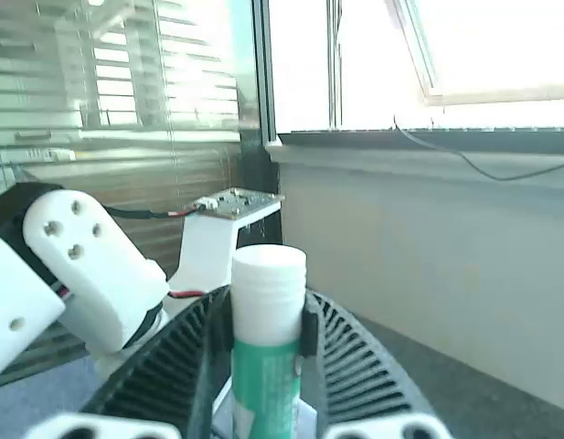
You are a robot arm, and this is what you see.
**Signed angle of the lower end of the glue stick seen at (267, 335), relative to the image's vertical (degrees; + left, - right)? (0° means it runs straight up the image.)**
0

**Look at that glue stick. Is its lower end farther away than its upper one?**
yes

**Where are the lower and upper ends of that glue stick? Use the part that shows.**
(266, 438) and (267, 245)

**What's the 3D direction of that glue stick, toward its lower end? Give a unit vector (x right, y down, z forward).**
(-0.01, 0.99, 0.15)

